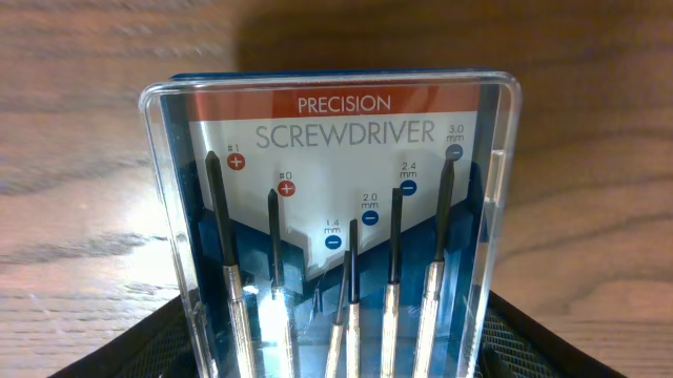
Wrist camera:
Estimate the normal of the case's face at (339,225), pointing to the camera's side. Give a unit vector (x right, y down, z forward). (0.01, 0.31, -0.95)
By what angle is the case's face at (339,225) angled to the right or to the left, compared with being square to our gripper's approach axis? 0°.
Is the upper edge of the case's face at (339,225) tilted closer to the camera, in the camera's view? Yes.
